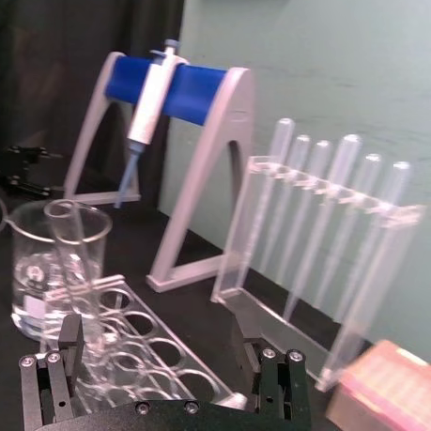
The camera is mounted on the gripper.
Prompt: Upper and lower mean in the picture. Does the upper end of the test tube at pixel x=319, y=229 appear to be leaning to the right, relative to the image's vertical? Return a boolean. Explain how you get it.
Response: Ends: upper x=353, y=134; lower x=286, y=320
Result: True

